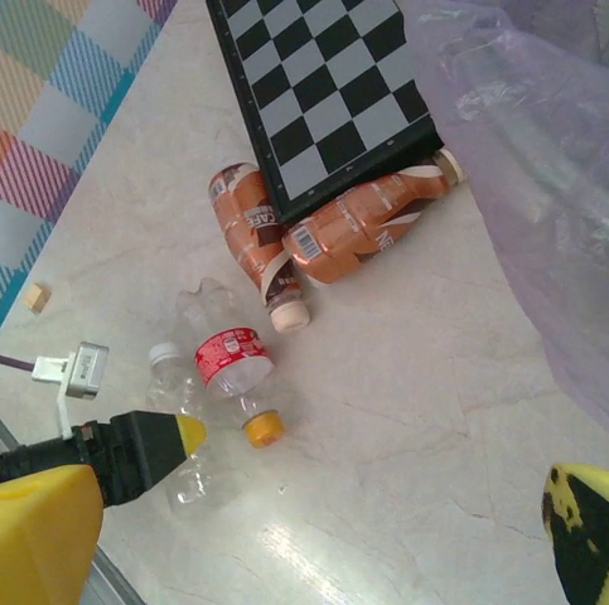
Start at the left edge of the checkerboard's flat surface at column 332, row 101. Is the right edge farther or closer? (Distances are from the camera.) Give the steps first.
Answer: Normal (right, down, forward): (-0.49, -0.28, -0.82)
Result: Closer.
